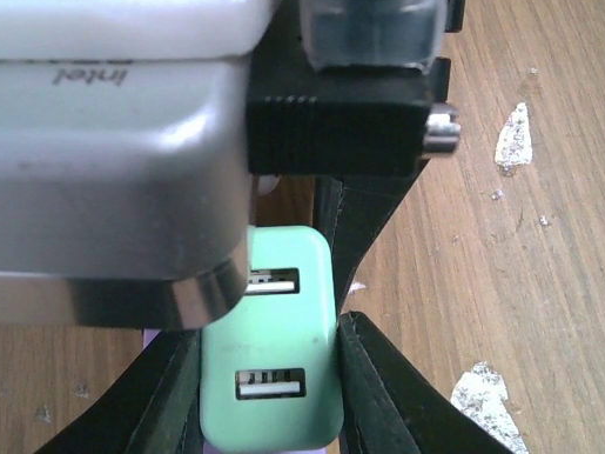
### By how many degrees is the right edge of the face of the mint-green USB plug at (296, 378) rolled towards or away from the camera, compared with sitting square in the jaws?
0°

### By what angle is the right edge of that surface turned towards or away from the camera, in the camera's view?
2° away

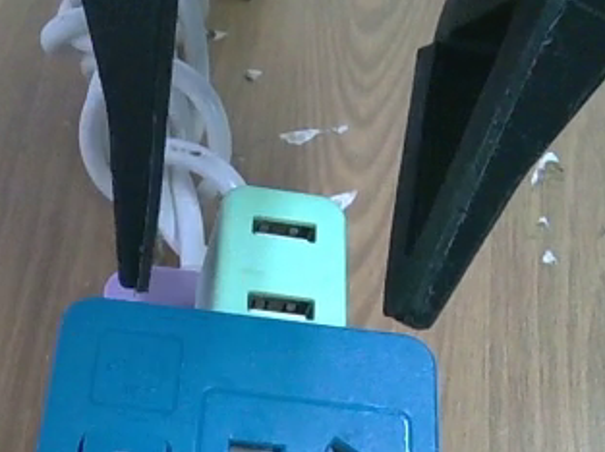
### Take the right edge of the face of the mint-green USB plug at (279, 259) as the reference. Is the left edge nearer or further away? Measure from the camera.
nearer

